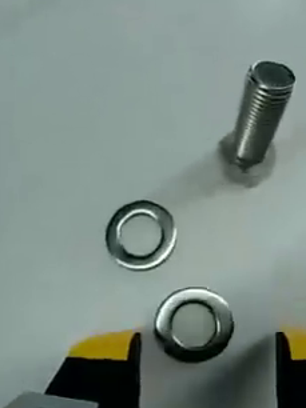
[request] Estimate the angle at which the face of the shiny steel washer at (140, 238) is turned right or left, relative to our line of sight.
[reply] 10° left
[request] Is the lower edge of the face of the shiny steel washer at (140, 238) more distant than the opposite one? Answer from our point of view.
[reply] No
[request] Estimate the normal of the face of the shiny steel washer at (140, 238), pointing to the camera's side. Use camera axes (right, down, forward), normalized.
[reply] (-0.13, -0.36, -0.92)
